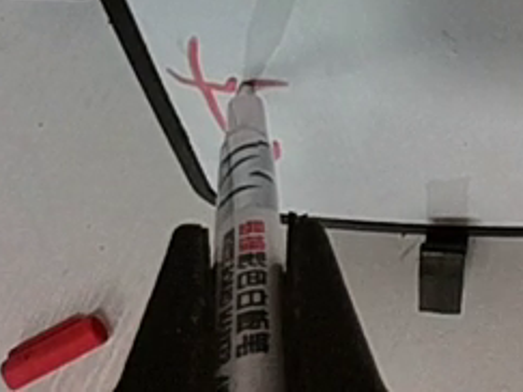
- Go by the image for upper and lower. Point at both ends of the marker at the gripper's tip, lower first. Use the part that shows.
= (251, 391) and (247, 85)
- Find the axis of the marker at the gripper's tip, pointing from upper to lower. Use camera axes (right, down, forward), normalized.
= [0.02, 0.58, -0.81]
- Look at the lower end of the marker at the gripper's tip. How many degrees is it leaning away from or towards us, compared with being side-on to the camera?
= towards by 54 deg
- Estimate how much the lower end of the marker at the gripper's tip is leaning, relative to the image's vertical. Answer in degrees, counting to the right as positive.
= 1
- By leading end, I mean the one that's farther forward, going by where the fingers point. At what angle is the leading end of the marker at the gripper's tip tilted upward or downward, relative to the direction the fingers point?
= down by 15 deg
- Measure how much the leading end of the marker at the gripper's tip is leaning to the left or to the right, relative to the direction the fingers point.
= left by 1 deg
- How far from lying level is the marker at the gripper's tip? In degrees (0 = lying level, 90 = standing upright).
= 47 deg
